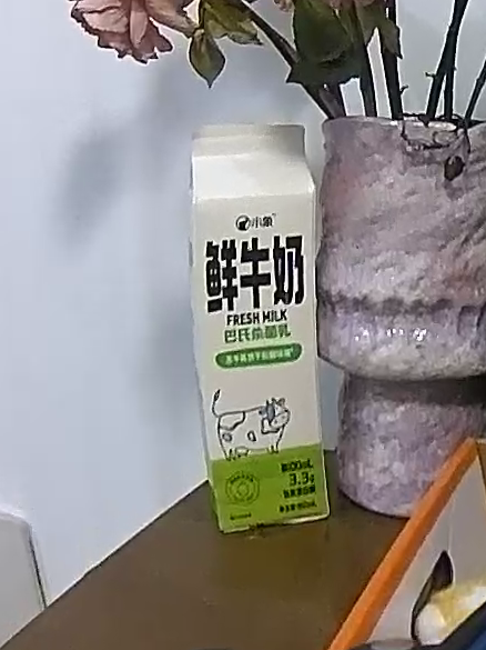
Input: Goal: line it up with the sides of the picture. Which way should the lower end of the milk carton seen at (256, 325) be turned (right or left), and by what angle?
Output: turn it 2 deg left
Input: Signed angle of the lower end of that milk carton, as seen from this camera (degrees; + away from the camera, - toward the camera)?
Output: 12
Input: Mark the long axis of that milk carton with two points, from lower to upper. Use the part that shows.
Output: (271, 526) and (259, 124)
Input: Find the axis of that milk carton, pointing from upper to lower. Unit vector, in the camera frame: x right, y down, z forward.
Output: x=0.04, y=0.98, z=0.20
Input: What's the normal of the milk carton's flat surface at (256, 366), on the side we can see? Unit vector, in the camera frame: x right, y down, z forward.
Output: x=0.09, y=0.21, z=-0.97
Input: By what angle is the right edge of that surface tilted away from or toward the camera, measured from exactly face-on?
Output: 7 deg away from the camera
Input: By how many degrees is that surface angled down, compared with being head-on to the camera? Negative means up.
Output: 15
